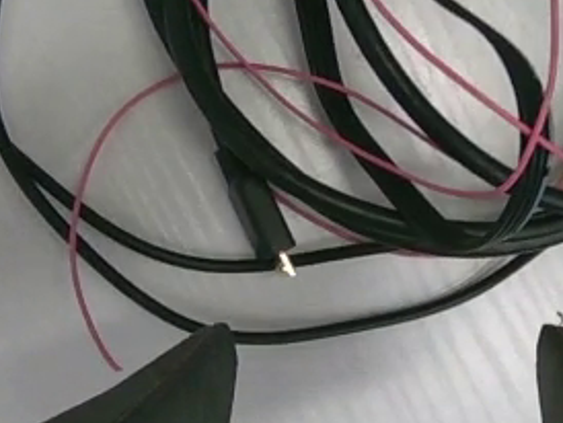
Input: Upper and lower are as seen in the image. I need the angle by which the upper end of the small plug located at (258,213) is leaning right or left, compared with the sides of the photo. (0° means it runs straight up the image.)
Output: left by 28 degrees
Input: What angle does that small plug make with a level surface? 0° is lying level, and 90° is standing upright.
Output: 1 degree
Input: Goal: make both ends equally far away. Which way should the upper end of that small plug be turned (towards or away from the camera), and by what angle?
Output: turn it away from the camera by 6 degrees
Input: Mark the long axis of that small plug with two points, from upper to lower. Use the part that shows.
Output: (224,148) and (292,277)
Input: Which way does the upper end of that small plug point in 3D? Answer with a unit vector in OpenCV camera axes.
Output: (-0.45, -0.88, -0.11)
